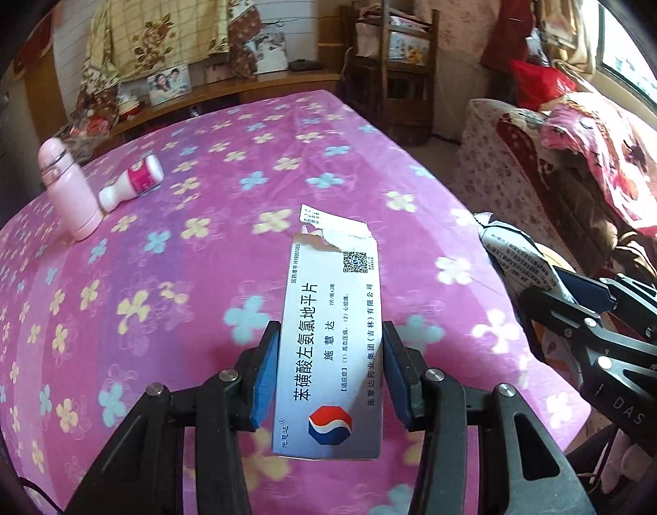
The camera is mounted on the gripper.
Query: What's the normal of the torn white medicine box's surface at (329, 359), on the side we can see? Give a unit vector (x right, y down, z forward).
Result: (0.00, -0.52, -0.85)
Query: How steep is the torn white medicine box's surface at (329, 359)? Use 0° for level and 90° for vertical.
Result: 8 degrees.
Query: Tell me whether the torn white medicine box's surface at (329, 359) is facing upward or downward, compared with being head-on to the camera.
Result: Up.
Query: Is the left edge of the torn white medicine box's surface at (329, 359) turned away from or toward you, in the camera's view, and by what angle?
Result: 0 degrees.
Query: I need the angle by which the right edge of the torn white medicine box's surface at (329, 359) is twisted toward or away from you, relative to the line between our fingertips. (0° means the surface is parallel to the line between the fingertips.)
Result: Toward by 1 degree.
